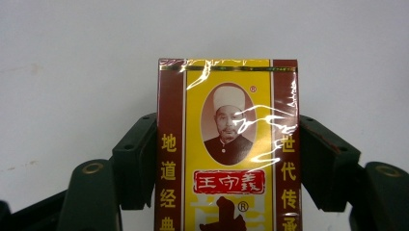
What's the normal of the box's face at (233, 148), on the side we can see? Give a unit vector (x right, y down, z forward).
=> x=0.00, y=-0.14, z=-0.99
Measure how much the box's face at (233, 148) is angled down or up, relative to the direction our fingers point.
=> up by 25 degrees
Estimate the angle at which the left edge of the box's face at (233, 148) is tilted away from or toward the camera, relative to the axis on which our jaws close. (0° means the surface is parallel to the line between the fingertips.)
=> 0 degrees
